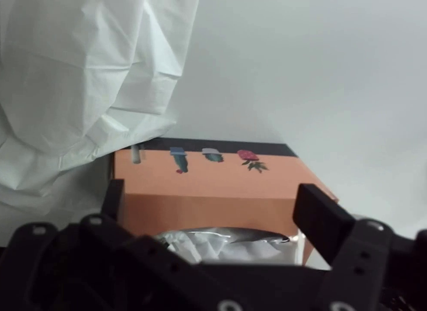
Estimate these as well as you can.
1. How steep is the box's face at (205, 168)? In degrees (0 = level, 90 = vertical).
88 deg.
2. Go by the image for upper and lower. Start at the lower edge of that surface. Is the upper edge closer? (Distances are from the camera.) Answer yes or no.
No.
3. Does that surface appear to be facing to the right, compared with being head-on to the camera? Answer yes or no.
Yes.
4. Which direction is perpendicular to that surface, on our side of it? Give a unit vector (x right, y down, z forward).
x=0.18, y=-0.87, z=-0.46
